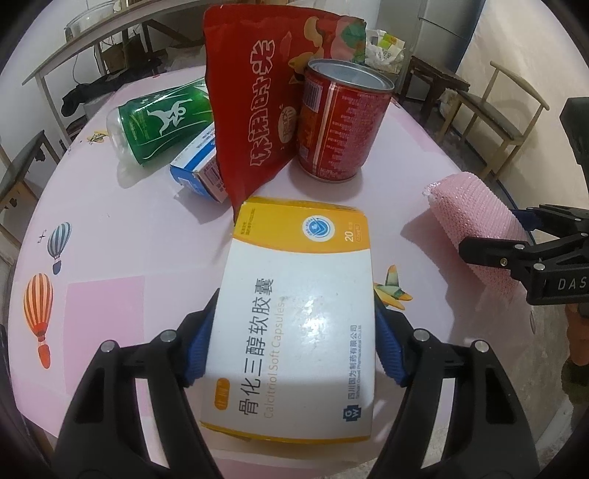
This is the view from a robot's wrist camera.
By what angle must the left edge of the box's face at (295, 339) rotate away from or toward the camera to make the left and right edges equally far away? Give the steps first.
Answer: Normal (right, down, forward): [0.02, -0.57, -0.82]
Result: turn it away from the camera by 1 degree
